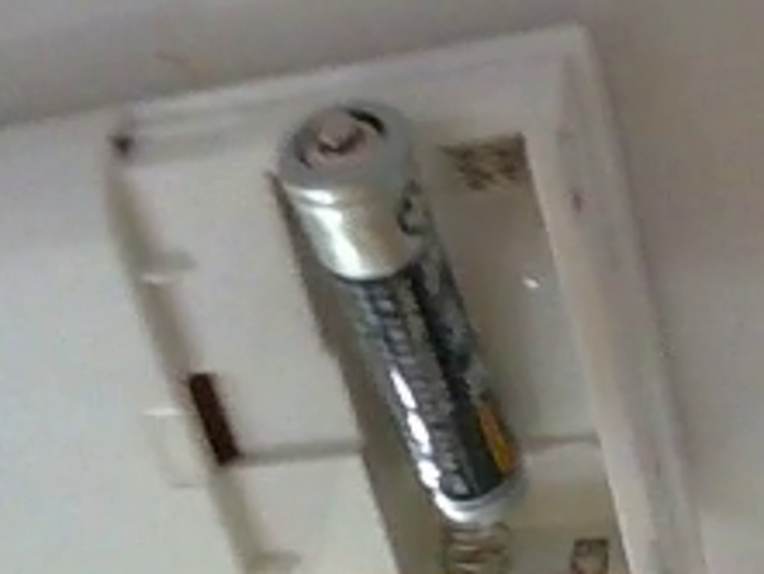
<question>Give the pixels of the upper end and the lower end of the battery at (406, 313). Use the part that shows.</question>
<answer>(321, 109) and (492, 522)</answer>
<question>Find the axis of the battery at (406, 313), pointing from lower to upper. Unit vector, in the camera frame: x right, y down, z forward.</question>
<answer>x=-0.31, y=-0.74, z=-0.59</answer>
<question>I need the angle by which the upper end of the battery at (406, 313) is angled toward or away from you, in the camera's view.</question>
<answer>toward by 39 degrees</answer>
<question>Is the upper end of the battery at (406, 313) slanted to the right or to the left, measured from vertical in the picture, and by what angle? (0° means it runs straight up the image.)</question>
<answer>left by 23 degrees</answer>
